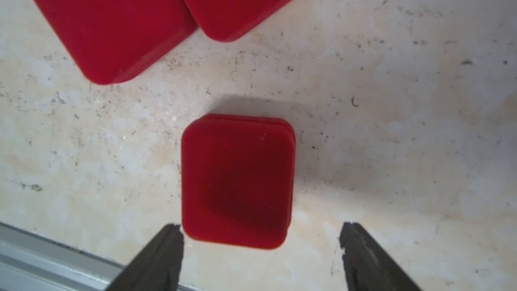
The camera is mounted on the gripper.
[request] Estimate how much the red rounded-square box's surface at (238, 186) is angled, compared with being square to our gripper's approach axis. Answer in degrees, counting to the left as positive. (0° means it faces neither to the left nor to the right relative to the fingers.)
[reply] 6
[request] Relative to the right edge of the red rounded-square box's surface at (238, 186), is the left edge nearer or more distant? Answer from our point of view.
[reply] more distant
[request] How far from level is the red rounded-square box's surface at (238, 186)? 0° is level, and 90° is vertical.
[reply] 4 deg
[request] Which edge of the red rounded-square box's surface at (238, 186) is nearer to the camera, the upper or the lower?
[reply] the upper edge
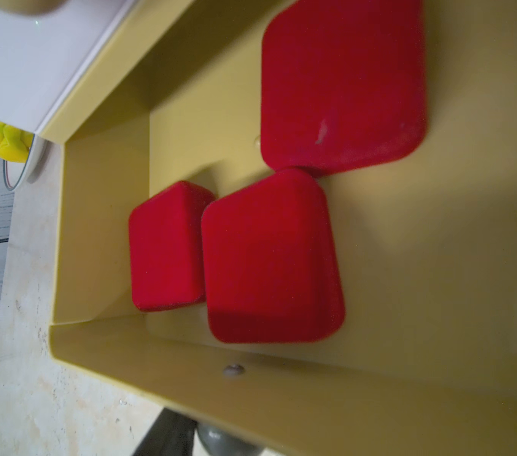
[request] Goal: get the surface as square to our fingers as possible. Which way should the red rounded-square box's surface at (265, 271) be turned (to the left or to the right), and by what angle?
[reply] turn it 38 deg to the right
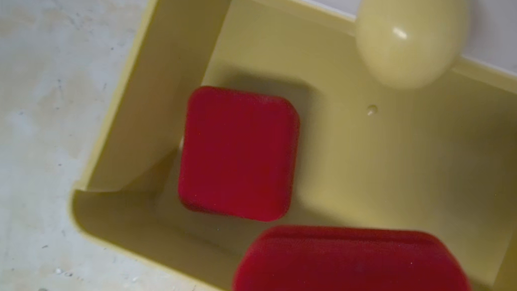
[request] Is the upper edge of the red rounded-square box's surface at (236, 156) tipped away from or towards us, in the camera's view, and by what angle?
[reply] 5 deg away from us
